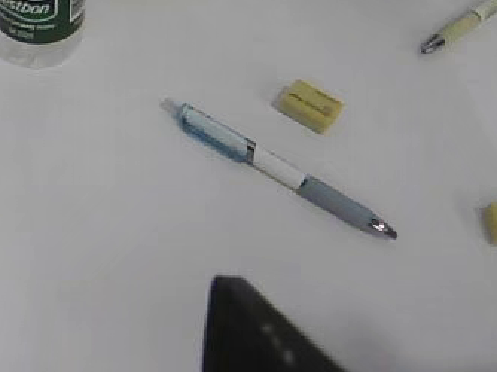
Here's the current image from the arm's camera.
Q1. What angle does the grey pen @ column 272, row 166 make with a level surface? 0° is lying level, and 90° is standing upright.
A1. 0°.

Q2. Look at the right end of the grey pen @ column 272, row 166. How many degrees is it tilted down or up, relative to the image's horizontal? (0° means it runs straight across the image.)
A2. 30° down.

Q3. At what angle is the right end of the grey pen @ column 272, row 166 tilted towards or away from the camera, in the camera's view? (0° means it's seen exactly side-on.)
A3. 7° towards.

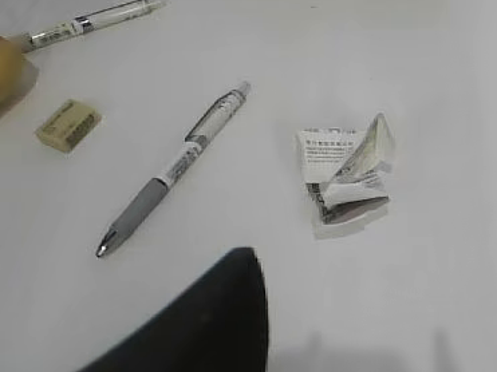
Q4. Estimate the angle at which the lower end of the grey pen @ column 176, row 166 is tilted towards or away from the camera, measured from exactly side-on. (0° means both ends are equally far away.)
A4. 24° towards.

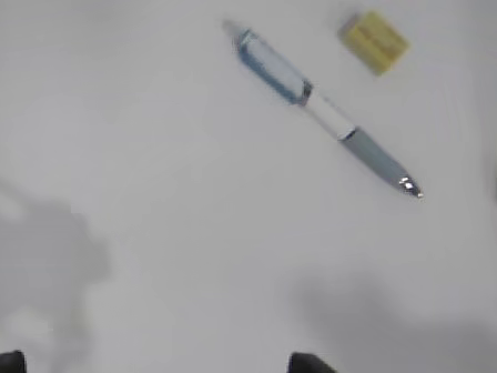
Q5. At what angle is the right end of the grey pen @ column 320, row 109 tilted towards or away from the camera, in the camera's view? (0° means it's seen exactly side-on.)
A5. 5° away.

